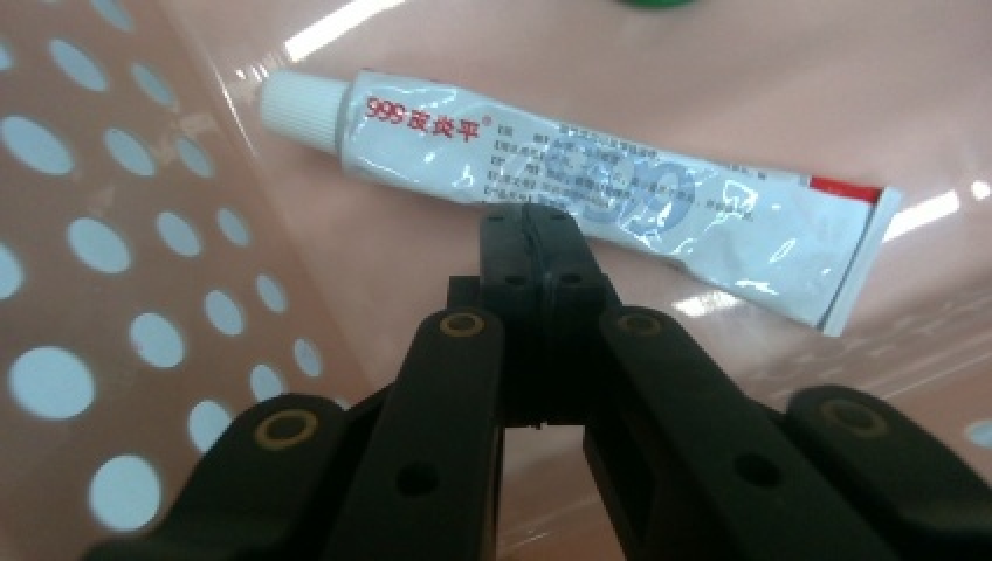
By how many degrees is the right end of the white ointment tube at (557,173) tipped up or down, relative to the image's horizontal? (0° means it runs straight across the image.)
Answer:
16° down.
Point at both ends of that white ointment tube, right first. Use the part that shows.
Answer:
(872,268) and (261,87)
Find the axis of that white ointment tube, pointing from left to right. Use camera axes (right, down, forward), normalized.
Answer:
x=0.96, y=0.27, z=0.05
